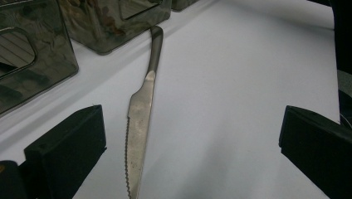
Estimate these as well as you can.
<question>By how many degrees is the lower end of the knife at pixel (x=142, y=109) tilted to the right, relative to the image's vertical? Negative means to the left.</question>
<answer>-12</answer>
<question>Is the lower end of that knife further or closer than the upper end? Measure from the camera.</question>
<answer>Closer</answer>
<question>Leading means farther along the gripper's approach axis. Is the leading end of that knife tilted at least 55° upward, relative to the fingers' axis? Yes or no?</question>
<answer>No</answer>
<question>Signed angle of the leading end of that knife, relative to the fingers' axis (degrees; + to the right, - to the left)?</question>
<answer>4</answer>
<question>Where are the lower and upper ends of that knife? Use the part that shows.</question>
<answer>(x=123, y=198) and (x=160, y=27)</answer>
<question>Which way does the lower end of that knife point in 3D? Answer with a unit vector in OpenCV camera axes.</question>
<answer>x=-0.05, y=0.76, z=-0.64</answer>
